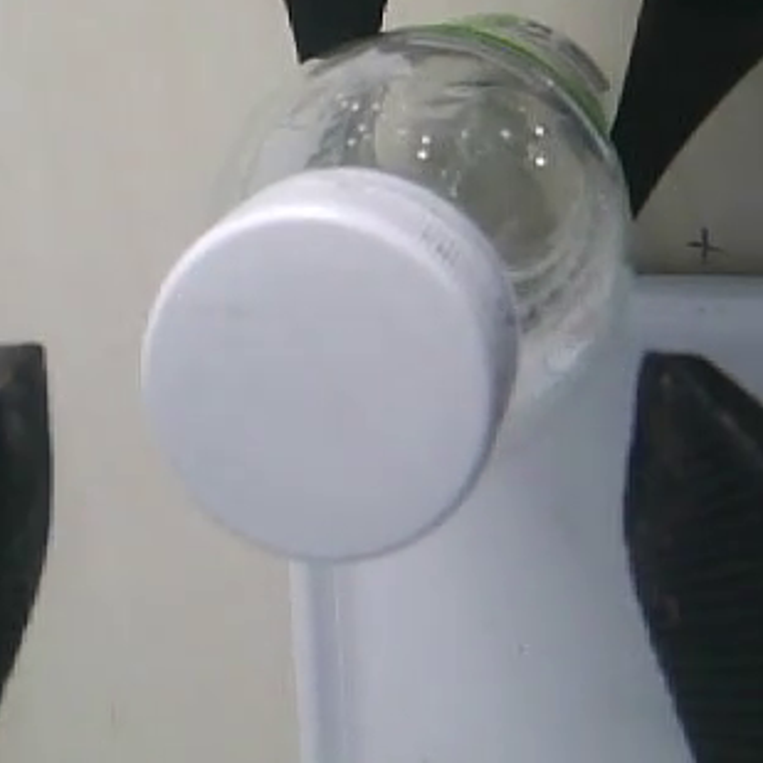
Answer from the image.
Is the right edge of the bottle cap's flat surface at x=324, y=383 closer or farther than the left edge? Closer.
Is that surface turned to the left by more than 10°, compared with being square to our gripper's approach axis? Yes.
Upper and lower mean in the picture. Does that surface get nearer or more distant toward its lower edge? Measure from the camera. More distant.
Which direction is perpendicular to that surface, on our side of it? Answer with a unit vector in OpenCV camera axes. x=-0.32, y=0.26, z=-0.91
